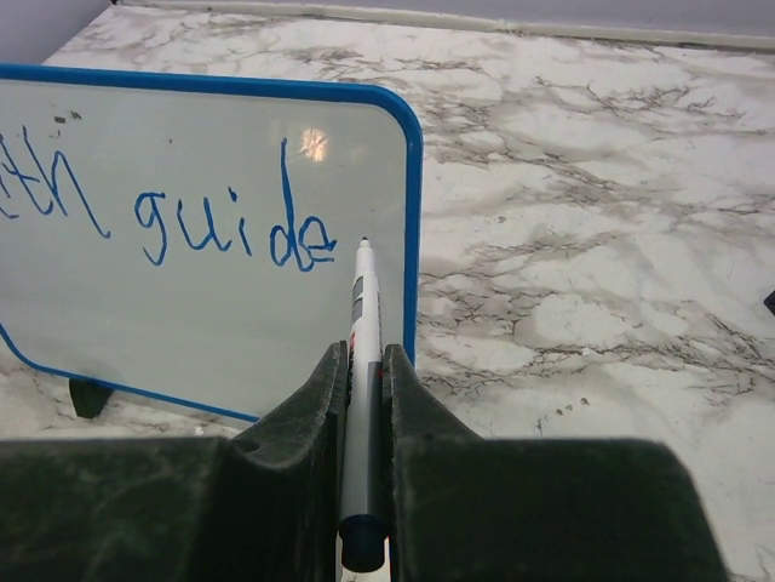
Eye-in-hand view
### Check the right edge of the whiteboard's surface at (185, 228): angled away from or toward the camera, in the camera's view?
toward

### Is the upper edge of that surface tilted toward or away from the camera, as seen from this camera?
toward

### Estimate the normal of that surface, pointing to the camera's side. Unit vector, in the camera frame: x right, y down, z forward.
[-0.26, 0.56, -0.78]

